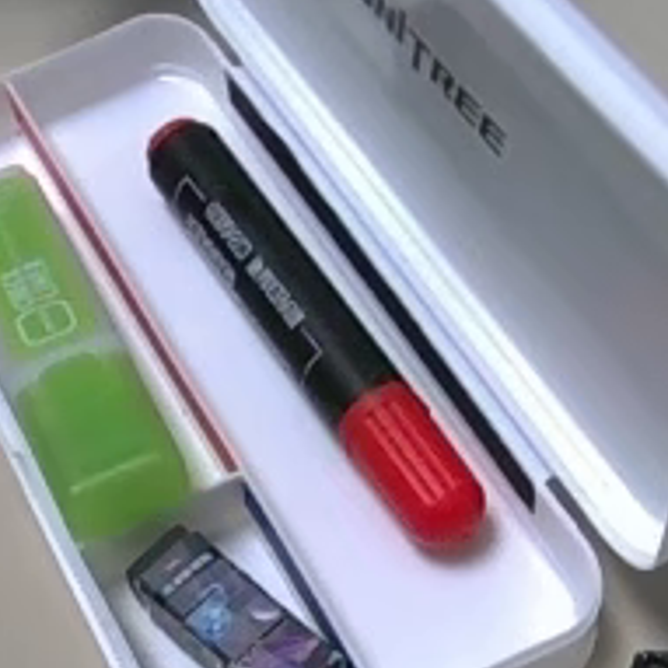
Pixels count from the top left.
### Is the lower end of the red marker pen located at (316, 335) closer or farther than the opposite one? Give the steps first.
Ends: lower (463, 540); upper (165, 125)
Axis, upper to lower (right, down, forward): (0.49, 0.66, -0.57)
Result: closer

